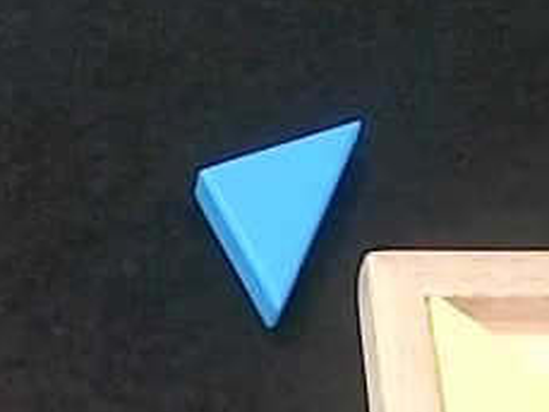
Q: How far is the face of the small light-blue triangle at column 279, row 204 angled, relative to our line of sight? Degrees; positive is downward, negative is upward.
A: -39
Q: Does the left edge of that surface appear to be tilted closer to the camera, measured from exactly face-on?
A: yes
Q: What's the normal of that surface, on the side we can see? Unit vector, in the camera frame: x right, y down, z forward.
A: x=0.16, y=-0.61, z=-0.77
